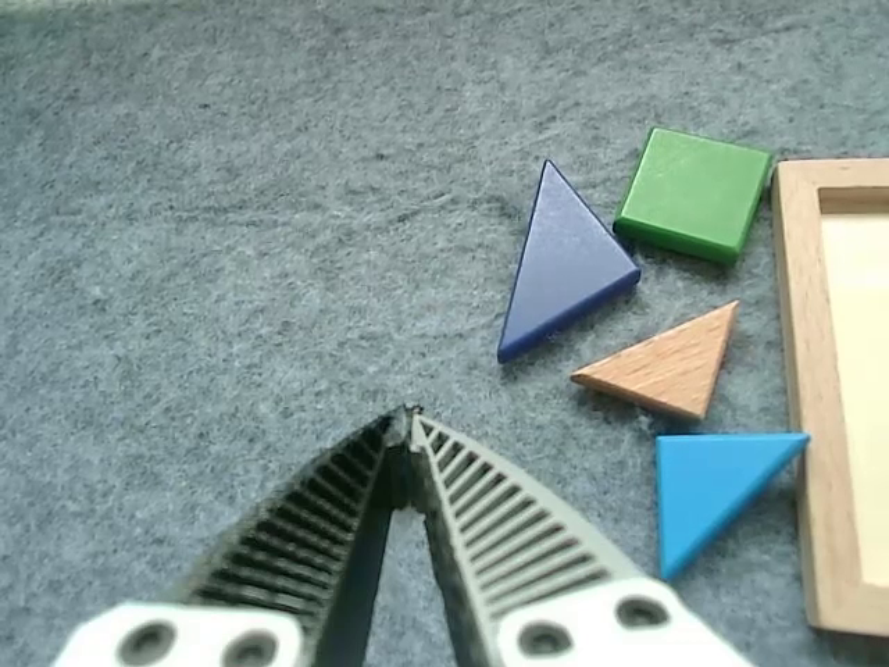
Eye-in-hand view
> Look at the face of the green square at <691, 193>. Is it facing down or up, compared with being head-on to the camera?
Up
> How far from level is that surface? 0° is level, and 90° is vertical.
1°
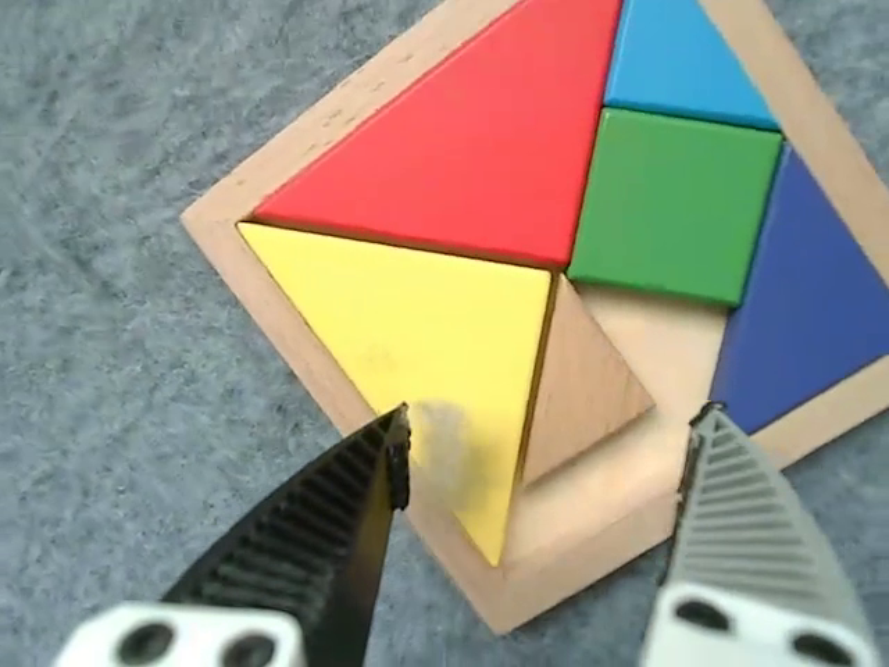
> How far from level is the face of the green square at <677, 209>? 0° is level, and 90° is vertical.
2°
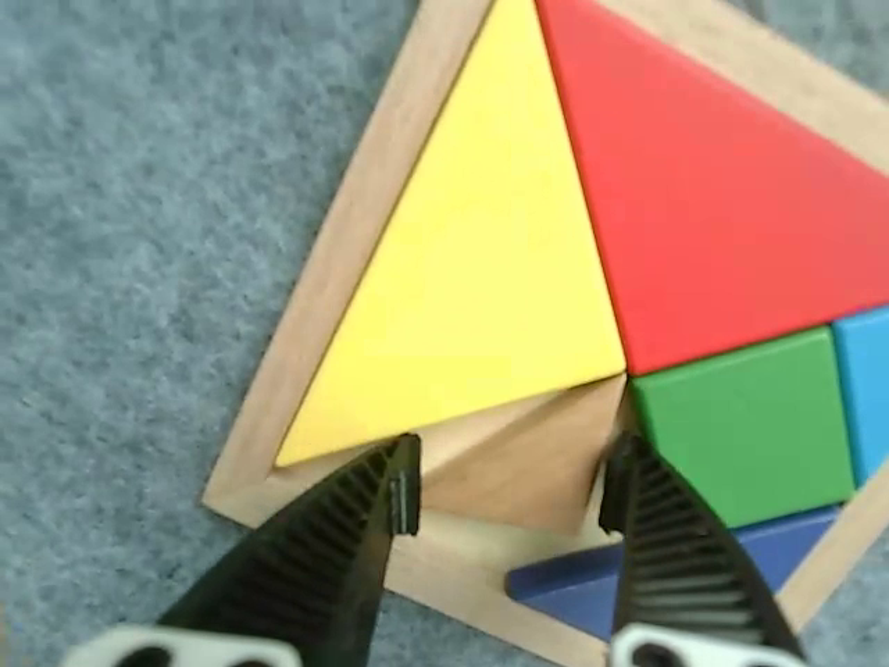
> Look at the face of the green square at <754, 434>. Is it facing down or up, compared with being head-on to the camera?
Down
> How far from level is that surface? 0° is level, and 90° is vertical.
2°
